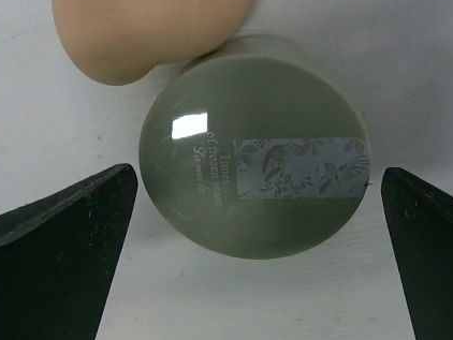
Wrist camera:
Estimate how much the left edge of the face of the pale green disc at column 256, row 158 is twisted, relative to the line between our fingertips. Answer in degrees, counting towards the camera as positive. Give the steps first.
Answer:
Normal (right, down, forward): [-0.12, 0.50, -0.86]
Line between the fingertips: [0.99, 0.01, -0.11]
Result: -1
